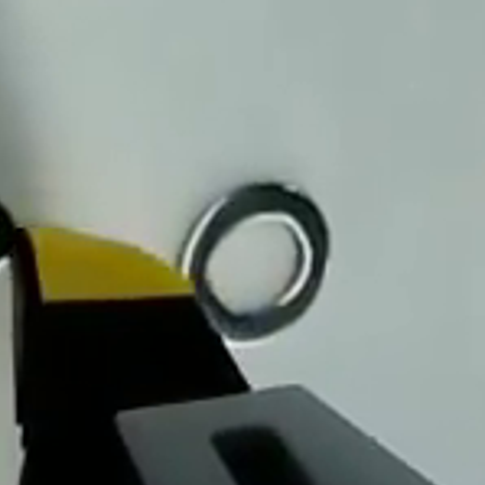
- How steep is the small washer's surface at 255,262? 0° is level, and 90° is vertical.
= 1 degree
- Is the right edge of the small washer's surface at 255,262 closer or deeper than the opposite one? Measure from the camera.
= Deeper
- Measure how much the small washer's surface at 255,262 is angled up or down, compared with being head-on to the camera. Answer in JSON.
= {"direction": "down", "degrees": 16}
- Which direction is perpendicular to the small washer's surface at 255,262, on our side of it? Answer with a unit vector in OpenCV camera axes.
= [0.43, 0.22, -0.87]
